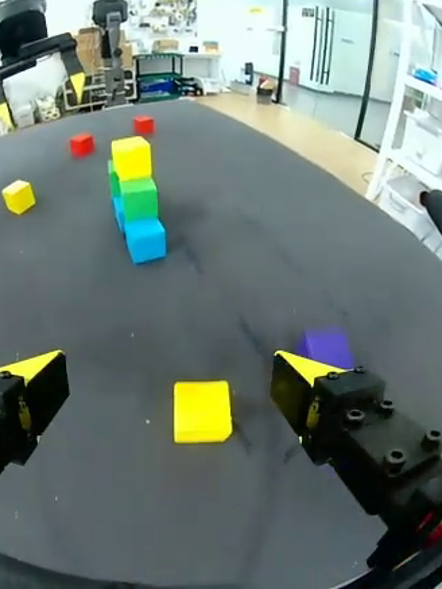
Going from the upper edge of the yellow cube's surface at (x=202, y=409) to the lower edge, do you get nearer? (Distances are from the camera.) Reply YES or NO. YES
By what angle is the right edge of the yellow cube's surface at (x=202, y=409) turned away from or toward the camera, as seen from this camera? 5° away
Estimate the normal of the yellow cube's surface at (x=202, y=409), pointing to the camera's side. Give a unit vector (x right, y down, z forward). (0.11, -0.63, -0.77)
